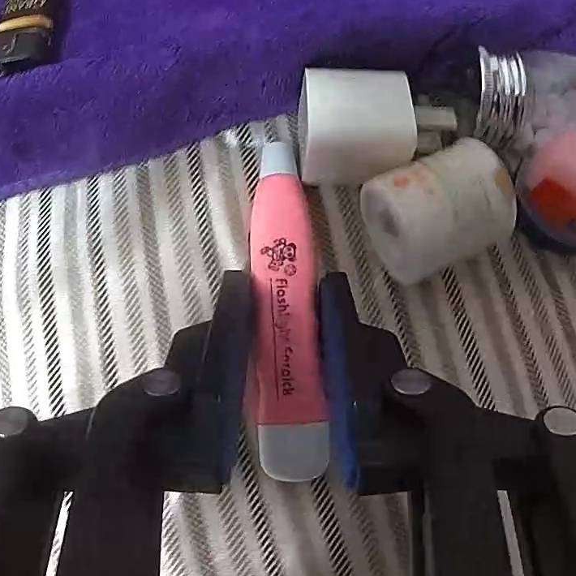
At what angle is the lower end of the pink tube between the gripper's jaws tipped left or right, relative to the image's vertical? right by 3 deg
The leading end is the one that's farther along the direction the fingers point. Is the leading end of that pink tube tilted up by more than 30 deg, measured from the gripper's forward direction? yes
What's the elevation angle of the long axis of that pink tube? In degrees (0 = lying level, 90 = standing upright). 0 deg
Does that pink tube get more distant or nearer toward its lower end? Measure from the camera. nearer
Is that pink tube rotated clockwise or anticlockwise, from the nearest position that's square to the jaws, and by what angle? anticlockwise by 4 deg
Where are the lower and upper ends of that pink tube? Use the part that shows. (296, 481) and (275, 143)
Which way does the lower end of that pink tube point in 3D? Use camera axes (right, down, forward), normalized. (0.06, 0.97, -0.24)
